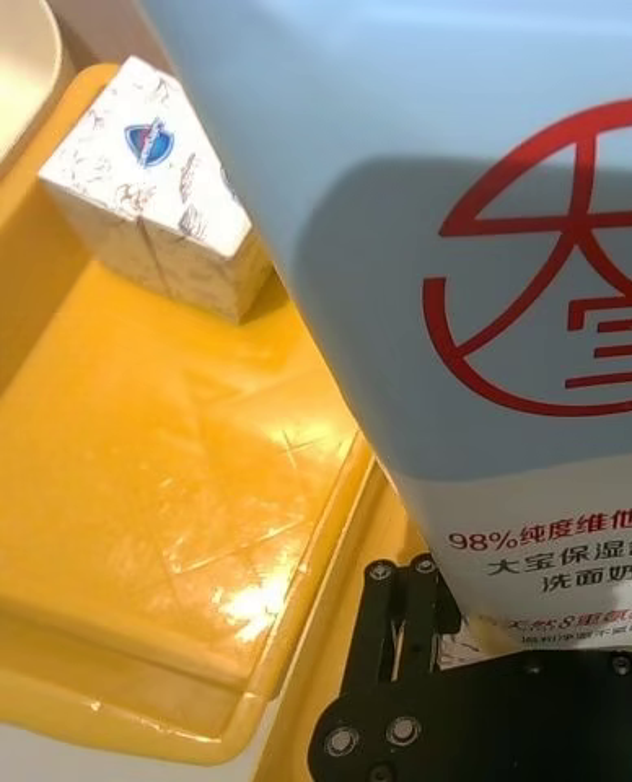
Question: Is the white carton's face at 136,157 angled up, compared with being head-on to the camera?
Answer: Yep

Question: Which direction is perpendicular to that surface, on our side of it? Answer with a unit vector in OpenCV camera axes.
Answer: [-0.04, -0.19, -0.98]

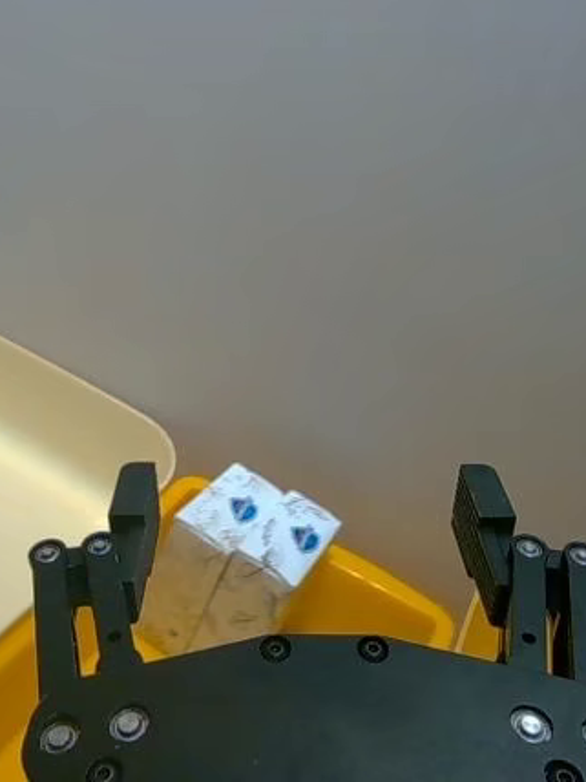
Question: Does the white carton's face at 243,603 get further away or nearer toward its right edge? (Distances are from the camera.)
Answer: Nearer

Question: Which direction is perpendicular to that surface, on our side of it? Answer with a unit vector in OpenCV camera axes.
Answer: [-0.40, 0.39, -0.83]

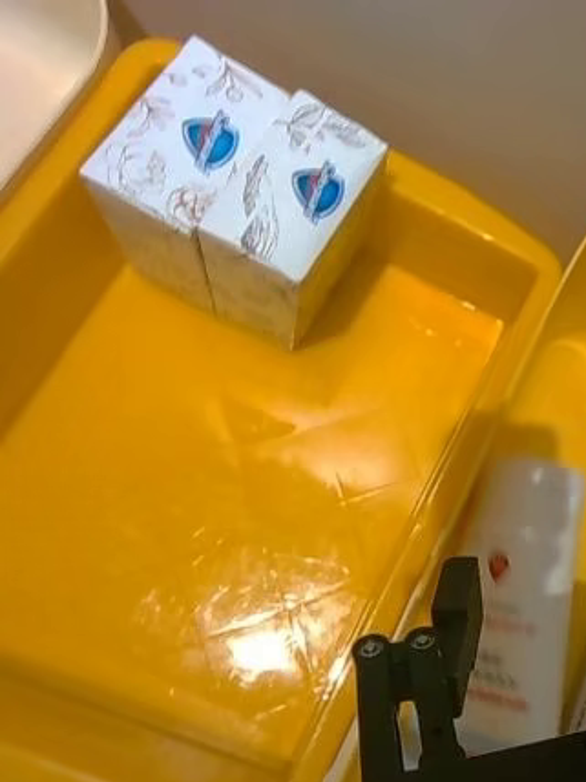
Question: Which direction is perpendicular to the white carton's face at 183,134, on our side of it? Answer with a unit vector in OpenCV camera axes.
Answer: [-0.04, -0.18, -0.98]

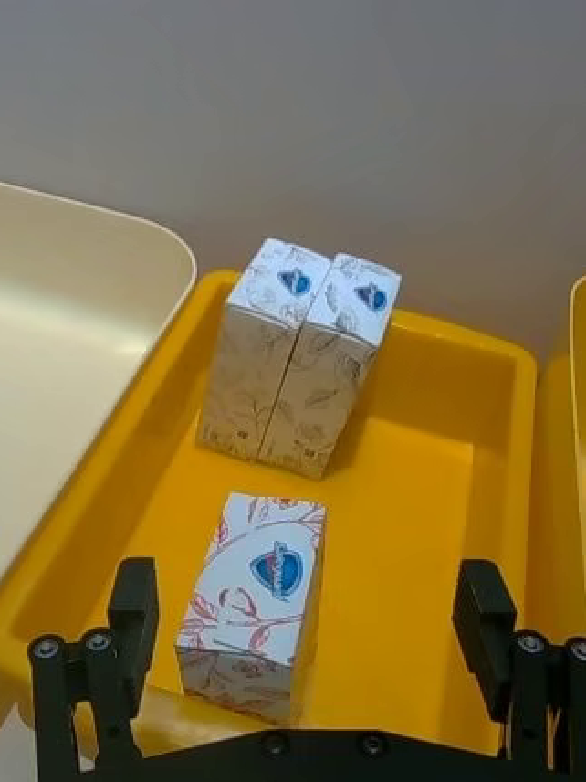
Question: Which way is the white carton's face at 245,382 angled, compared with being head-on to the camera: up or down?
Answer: Down

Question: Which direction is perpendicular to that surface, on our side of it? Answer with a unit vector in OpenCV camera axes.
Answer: [-0.25, 0.64, -0.72]

